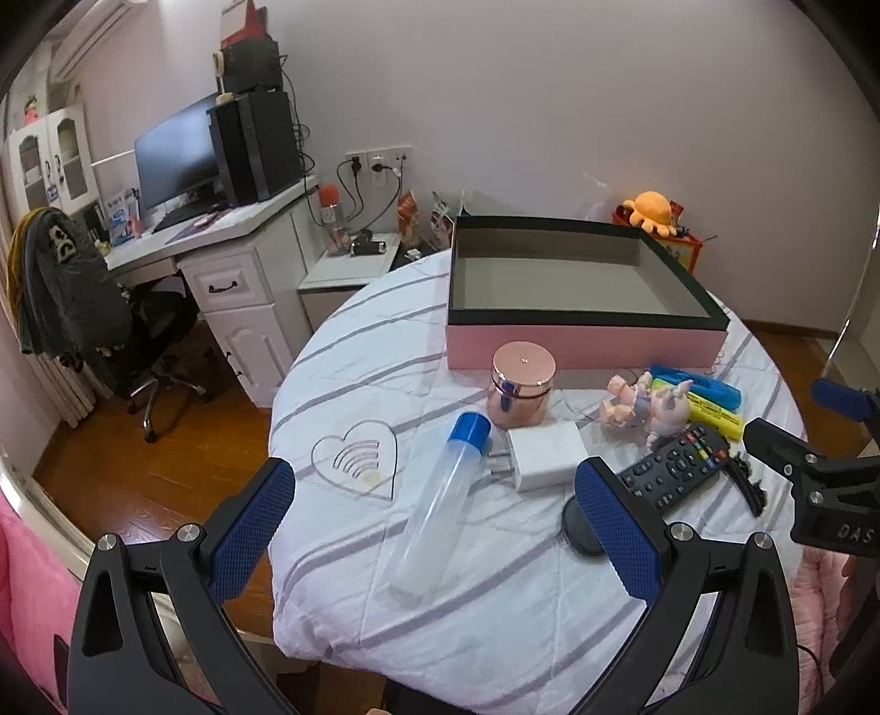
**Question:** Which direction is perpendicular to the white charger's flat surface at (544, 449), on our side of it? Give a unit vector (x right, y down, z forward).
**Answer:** (-0.04, -0.73, -0.68)

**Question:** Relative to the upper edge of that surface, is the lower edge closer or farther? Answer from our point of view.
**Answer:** Closer

